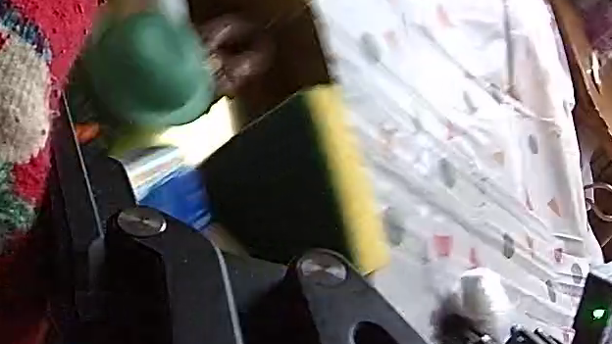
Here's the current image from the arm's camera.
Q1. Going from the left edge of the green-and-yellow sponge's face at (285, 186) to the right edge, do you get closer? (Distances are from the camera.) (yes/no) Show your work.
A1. Normal (right, down, forward): x=-0.58, y=0.06, z=-0.81
Result: Yes

